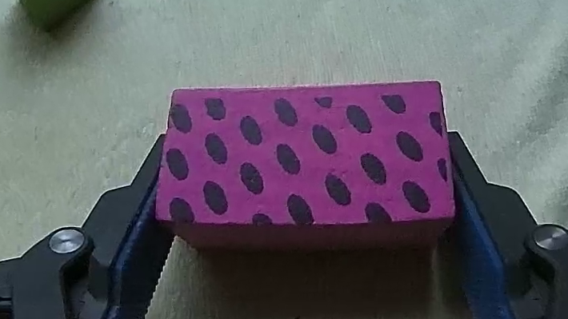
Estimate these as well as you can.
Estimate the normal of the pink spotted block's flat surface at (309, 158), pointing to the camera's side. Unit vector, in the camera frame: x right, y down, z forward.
[-0.10, -0.37, -0.92]
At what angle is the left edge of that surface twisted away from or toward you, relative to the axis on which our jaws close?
away from me by 3 deg
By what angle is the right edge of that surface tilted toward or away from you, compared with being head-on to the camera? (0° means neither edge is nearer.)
toward me by 4 deg
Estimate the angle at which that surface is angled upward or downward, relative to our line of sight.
upward by 22 deg
